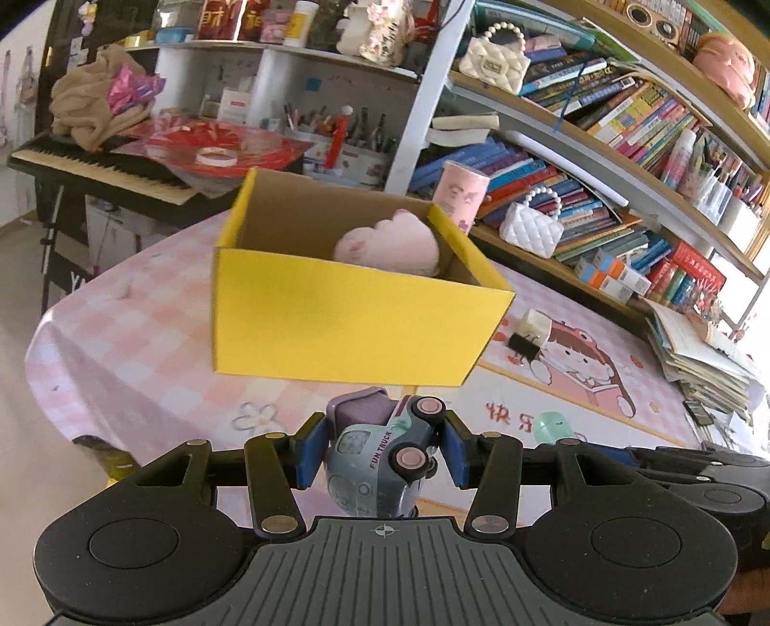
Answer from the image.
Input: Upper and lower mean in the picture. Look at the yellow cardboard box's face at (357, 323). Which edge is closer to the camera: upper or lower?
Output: the upper edge
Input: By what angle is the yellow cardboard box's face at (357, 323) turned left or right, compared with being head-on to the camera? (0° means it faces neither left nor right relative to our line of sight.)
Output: 12 degrees right
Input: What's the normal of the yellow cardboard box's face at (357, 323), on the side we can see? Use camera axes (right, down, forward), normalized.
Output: x=0.21, y=0.61, z=-0.76
